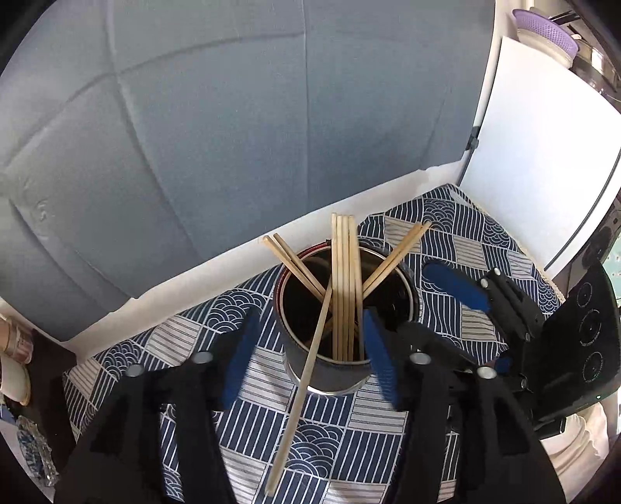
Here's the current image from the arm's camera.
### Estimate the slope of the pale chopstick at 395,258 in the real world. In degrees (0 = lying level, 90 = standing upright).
54°

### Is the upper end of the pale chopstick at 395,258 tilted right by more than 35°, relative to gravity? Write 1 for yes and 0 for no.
0

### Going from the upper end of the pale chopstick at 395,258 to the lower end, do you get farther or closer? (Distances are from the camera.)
farther

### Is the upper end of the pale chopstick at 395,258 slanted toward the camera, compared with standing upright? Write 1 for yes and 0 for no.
0

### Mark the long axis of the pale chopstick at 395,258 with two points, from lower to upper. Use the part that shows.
361,296 and 427,219

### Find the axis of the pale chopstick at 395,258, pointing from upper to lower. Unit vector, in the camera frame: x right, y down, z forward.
(-0.51, 0.73, 0.44)

